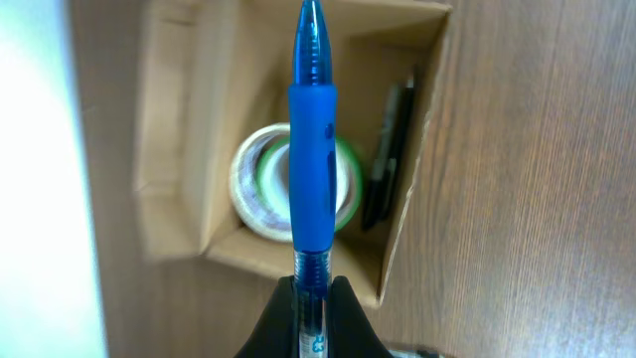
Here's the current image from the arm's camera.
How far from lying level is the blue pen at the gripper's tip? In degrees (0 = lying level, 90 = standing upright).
0 deg.

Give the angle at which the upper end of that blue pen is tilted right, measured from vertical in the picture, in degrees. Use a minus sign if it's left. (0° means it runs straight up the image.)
0

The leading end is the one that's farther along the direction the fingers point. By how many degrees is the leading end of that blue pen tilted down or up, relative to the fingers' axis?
75 deg up.

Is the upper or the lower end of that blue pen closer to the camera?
The upper end.

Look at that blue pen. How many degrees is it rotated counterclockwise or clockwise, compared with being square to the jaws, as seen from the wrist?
0 deg.

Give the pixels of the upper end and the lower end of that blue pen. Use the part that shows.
(314, 0) and (312, 356)

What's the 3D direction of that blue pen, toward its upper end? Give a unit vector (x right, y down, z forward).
[0.01, -0.98, -0.19]

